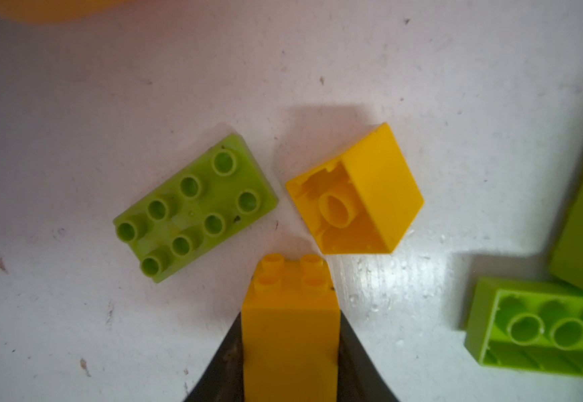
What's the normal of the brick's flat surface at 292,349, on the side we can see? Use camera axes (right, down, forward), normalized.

x=0.00, y=0.12, z=-0.99

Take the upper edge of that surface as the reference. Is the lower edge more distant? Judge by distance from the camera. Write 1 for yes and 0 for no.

1

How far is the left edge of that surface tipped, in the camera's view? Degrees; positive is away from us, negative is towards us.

0

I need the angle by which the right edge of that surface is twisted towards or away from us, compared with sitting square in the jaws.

2° towards.

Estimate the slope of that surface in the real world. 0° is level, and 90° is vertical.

6°.

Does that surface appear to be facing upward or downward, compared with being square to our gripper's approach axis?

Up.

